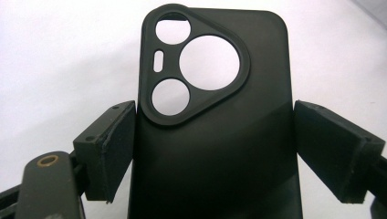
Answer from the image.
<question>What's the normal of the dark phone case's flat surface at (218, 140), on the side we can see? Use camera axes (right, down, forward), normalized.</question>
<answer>[-0.05, -0.19, -0.98]</answer>
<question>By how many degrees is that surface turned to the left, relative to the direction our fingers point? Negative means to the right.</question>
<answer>3</answer>
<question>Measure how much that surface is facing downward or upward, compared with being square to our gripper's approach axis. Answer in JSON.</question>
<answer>{"direction": "up", "degrees": 28}</answer>
